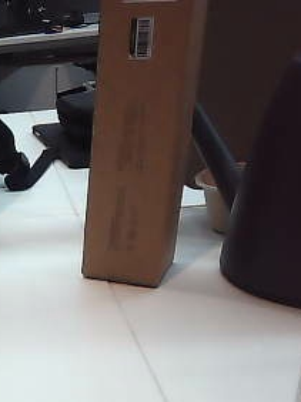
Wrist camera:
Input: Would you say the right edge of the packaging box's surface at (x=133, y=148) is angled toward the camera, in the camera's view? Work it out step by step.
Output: Normal (right, down, forward): (-0.22, 0.28, -0.94)
Result: yes
